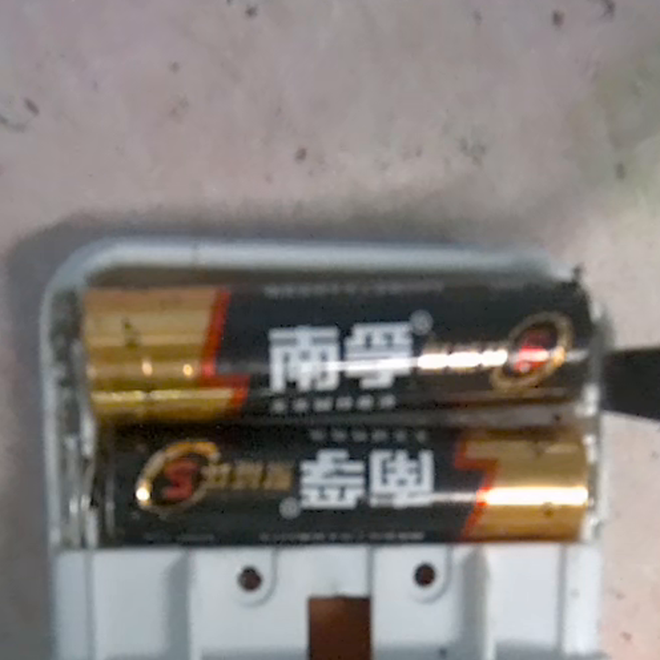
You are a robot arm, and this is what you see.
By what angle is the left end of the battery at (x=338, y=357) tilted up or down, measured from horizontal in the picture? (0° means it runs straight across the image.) 0 degrees.
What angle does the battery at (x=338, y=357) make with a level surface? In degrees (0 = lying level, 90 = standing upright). 9 degrees.
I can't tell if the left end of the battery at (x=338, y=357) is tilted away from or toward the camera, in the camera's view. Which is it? Toward the camera.
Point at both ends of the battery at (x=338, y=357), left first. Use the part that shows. (x=83, y=358) and (x=594, y=356)
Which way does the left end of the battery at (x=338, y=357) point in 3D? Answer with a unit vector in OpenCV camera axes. x=-0.99, y=0.00, z=-0.14
